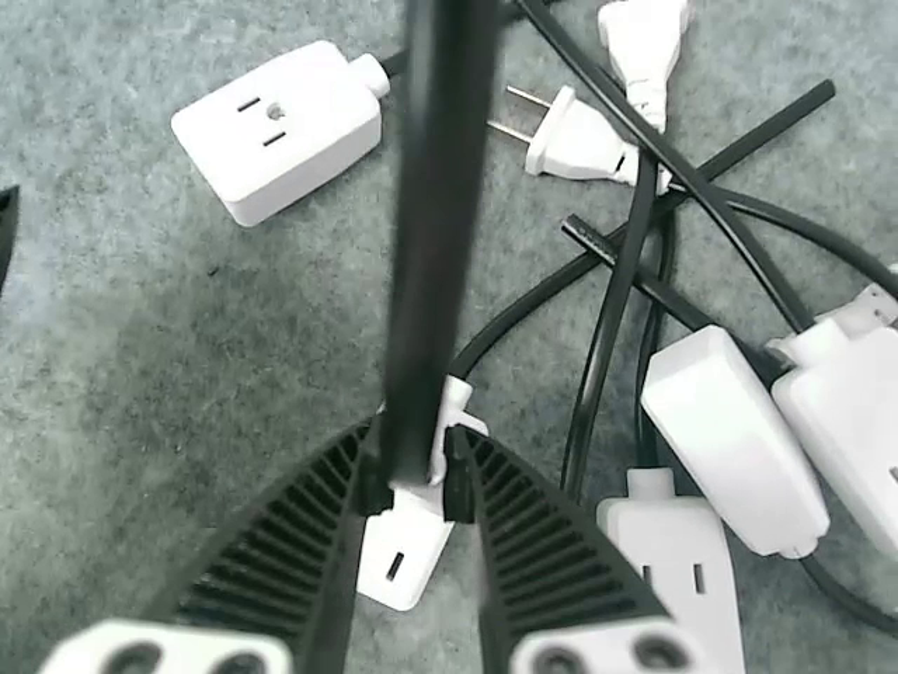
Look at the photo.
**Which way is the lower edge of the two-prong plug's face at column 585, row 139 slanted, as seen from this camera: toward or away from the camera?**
Toward

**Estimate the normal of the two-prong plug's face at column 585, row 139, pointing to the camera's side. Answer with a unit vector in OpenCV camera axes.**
(0.04, -0.16, -0.99)

